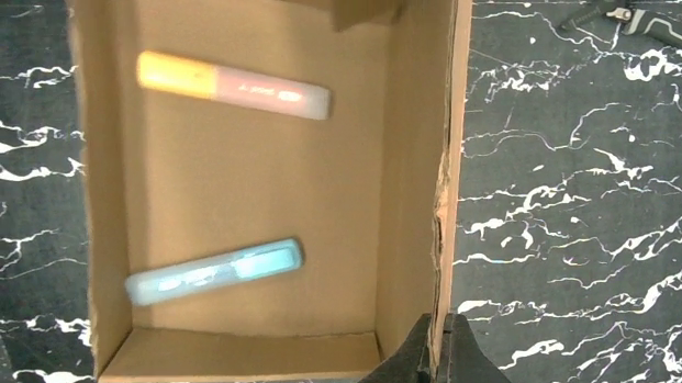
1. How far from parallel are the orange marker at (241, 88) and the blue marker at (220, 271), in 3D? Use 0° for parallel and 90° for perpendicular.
20°
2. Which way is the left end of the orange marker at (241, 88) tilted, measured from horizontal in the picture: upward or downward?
Up
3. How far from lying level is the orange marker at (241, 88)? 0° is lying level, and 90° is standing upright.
0°
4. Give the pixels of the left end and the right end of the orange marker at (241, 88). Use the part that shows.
(137, 67) and (329, 106)
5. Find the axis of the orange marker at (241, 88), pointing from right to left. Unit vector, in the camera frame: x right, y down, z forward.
[-0.99, -0.14, -0.05]
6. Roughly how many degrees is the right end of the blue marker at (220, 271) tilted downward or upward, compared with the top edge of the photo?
Up by 13°
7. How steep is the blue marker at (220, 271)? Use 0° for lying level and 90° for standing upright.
1°
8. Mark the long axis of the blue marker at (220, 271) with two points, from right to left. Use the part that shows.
(301, 253) and (127, 292)
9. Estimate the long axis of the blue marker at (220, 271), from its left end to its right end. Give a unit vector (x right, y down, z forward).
[0.98, -0.22, 0.04]
